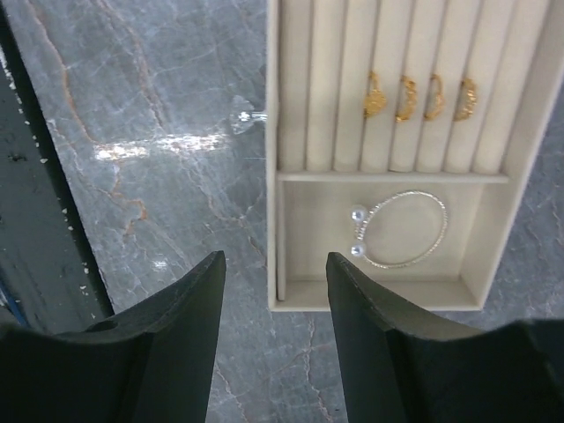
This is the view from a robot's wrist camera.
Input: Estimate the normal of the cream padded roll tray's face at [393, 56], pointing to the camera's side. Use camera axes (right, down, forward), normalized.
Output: x=0.02, y=0.42, z=-0.91
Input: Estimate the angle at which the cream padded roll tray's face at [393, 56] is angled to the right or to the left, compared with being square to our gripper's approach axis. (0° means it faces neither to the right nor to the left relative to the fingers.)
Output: 0°.
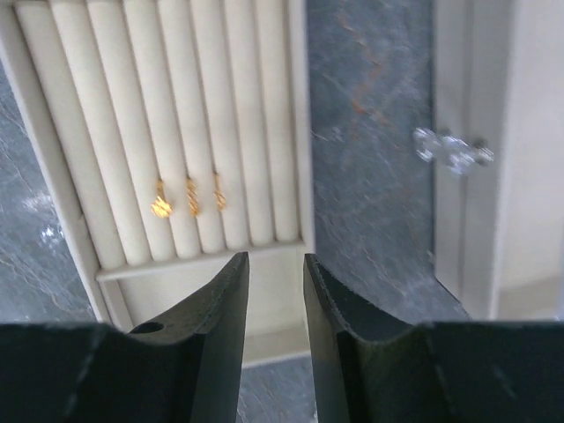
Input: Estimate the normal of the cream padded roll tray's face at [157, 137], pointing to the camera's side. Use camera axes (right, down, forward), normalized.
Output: x=0.19, y=0.37, z=-0.91
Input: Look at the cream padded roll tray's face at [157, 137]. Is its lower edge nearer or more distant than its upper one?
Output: More distant.
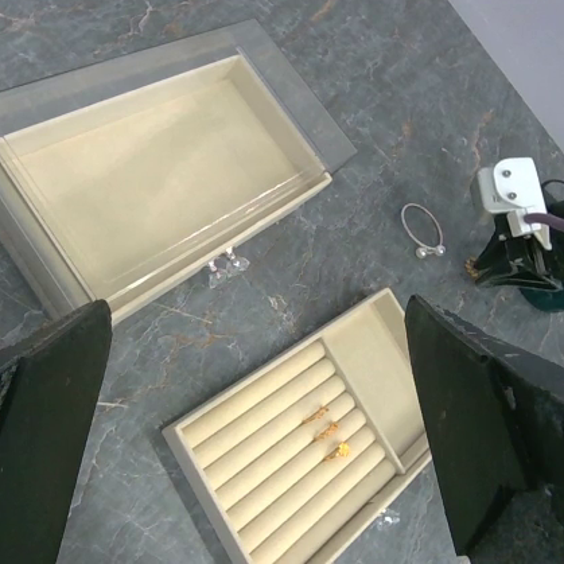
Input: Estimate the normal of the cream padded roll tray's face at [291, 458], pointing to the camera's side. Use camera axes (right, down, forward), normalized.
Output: x=0.46, y=-0.32, z=-0.83
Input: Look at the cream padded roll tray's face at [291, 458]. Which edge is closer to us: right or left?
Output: Left.
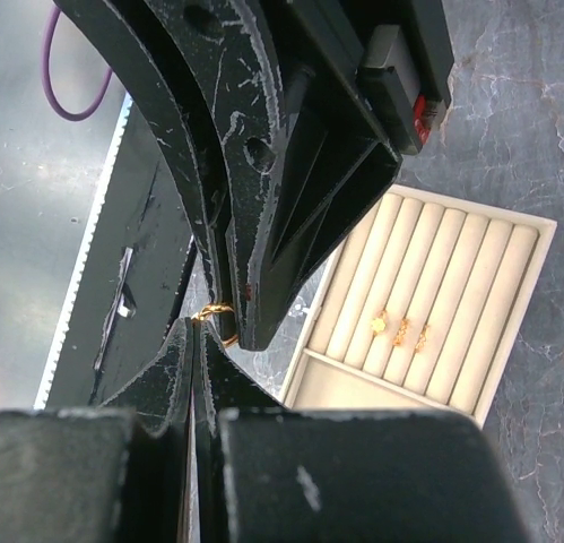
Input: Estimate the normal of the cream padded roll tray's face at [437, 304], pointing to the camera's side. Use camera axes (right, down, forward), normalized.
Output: x=-0.22, y=-0.16, z=-0.96
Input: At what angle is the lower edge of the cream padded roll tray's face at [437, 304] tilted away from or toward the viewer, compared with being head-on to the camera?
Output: 5° toward.
